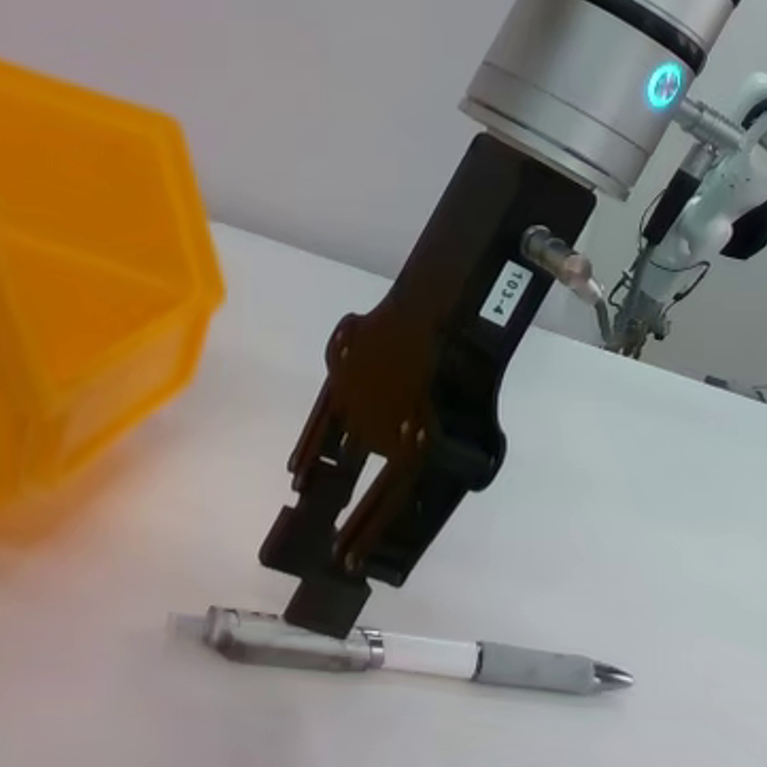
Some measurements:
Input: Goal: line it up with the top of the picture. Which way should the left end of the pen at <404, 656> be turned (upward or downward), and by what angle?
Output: Turn it down by 6°
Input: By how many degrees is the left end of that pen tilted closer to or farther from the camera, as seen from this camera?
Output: Closer by 15°
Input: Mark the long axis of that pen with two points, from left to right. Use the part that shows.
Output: <170, 632> and <632, 681>
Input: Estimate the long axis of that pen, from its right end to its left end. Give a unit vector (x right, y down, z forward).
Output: (-0.96, -0.18, -0.21)
